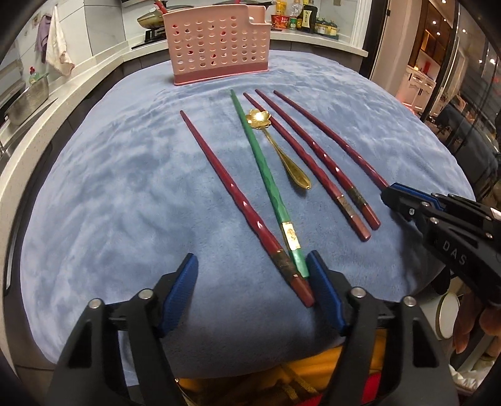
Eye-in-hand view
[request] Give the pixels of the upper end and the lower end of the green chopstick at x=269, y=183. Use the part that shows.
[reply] x=230, y=90 and x=304, y=278
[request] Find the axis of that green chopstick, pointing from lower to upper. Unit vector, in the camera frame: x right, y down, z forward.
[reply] x=-0.24, y=-0.82, z=0.52
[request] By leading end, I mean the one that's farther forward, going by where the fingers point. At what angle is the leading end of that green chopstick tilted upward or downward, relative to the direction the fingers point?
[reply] 42° up
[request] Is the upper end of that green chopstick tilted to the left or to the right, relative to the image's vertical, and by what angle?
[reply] 21° left
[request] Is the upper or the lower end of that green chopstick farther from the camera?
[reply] upper
